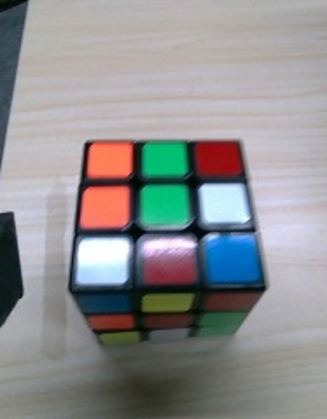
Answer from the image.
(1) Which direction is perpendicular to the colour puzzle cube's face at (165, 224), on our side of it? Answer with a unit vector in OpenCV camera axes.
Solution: x=0.00, y=-0.52, z=-0.86
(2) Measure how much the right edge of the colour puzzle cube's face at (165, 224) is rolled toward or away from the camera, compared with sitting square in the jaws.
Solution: 0 deg
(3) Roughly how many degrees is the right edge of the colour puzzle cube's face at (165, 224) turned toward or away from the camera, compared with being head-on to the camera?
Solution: 0 deg
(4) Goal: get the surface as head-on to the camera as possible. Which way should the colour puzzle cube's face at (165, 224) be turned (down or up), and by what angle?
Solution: Turn it 29 deg down
